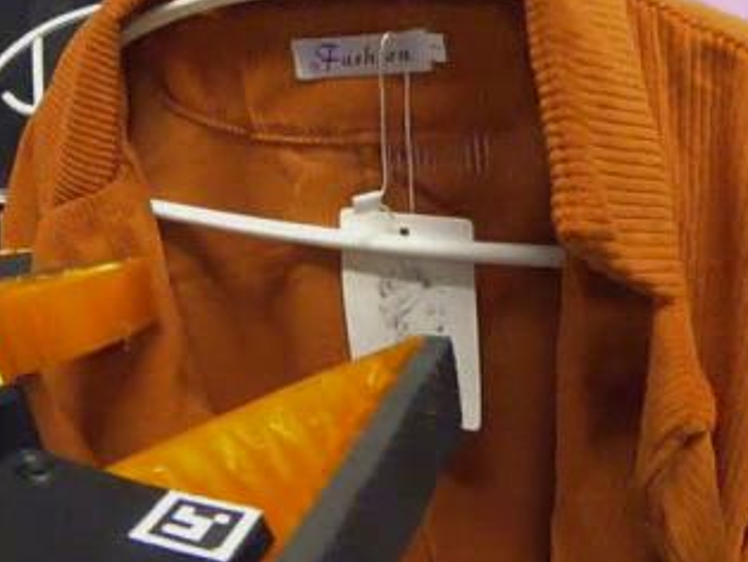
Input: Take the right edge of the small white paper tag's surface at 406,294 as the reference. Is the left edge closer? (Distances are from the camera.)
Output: no
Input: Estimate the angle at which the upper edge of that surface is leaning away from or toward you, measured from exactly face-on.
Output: 20° toward me
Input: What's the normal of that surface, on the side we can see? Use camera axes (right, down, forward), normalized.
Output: (-0.45, 0.29, -0.84)
